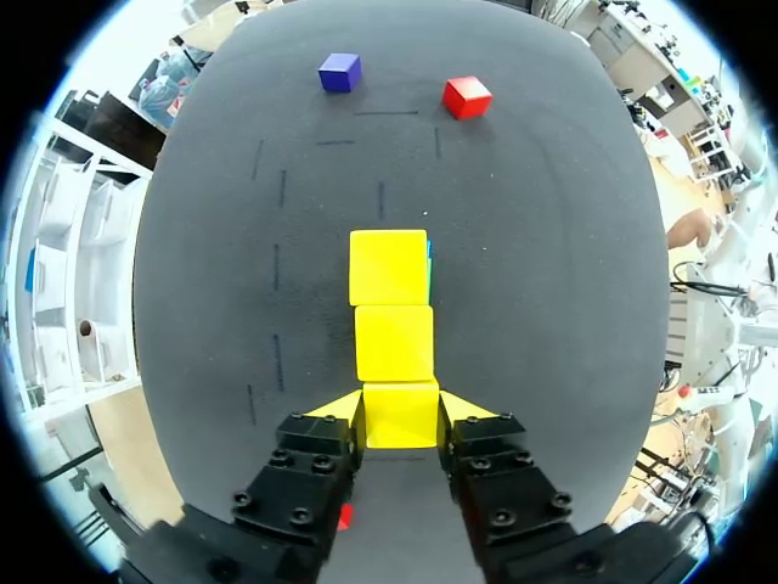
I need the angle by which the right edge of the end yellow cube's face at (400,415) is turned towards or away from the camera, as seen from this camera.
1 degree towards
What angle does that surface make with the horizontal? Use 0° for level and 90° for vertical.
2 degrees
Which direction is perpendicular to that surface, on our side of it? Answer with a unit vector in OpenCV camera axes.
[-0.06, -0.03, -1.00]
